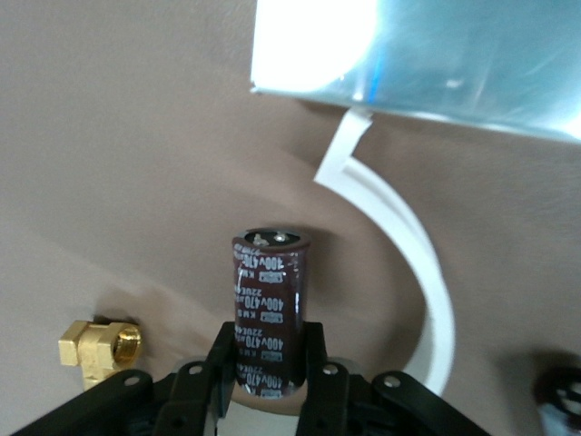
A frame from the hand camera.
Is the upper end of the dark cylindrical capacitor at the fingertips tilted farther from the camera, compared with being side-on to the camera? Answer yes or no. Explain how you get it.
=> Ends: upper (269,229); lower (267,398)
Axis, lower to upper (right, down, forward): x=0.02, y=-0.99, z=-0.17
Result: no
